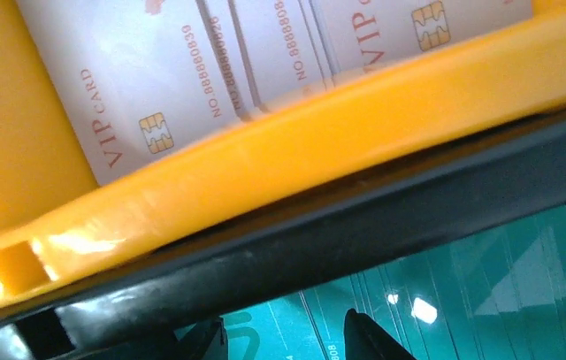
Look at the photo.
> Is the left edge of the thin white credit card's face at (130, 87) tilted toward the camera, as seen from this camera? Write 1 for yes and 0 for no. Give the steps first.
Normal (right, down, forward): (-0.10, 0.12, -0.99)
Result: 0
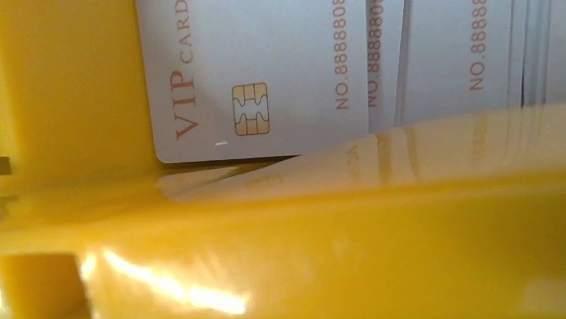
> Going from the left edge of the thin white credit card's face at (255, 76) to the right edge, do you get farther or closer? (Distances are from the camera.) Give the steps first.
Normal (right, down, forward): (-0.29, 0.03, -0.96)
Result: closer
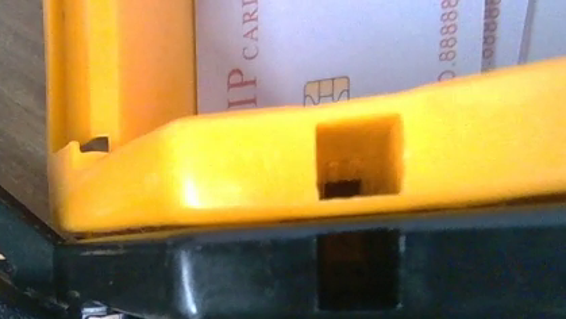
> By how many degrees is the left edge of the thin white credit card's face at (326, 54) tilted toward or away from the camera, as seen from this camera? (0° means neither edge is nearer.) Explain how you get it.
Normal (right, down, forward): (-0.18, -0.12, -0.98)
Result: away by 8°
